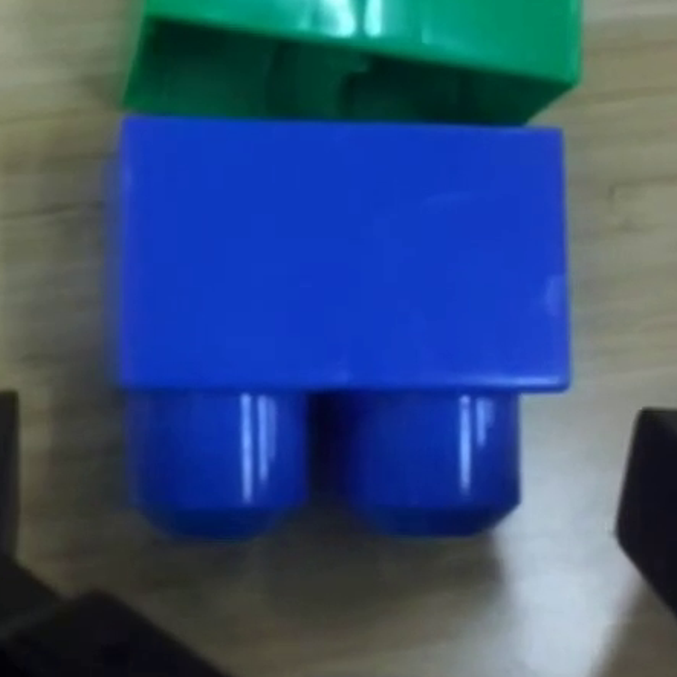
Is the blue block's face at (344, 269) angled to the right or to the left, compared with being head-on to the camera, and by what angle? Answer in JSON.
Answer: {"direction": "right", "degrees": 17}
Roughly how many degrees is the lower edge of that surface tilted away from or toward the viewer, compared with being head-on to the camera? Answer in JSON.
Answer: {"direction": "toward", "degrees": 6}
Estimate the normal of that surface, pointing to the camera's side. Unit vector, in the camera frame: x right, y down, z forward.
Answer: (0.29, -0.04, -0.96)
